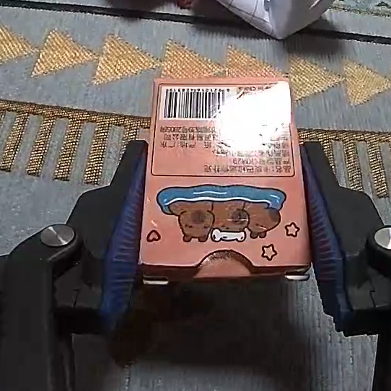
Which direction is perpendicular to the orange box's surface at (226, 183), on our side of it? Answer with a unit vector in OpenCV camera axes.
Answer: (-0.02, -0.39, -0.92)
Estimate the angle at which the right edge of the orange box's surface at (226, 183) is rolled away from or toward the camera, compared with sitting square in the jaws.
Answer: Away from the camera by 1 deg
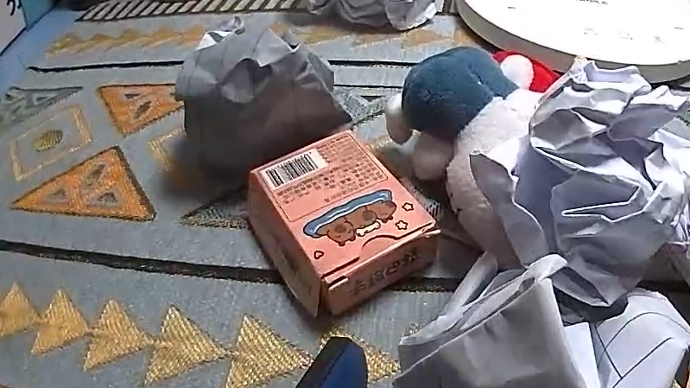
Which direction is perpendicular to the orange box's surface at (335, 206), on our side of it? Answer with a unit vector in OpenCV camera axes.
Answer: (-0.07, -0.72, -0.69)
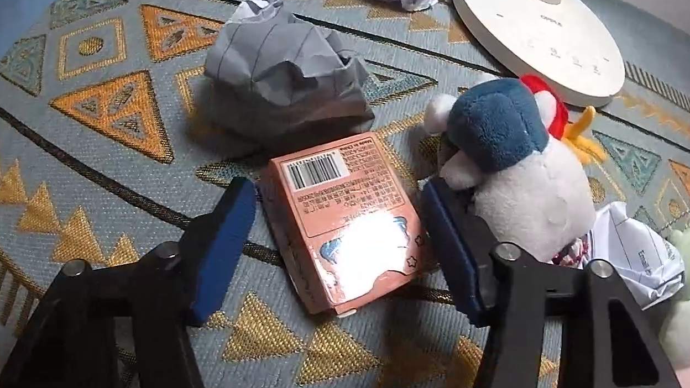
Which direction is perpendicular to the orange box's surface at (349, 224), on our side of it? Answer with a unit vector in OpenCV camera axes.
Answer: (0.16, -0.38, -0.91)
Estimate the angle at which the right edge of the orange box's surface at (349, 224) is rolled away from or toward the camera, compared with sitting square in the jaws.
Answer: Away from the camera by 7 deg
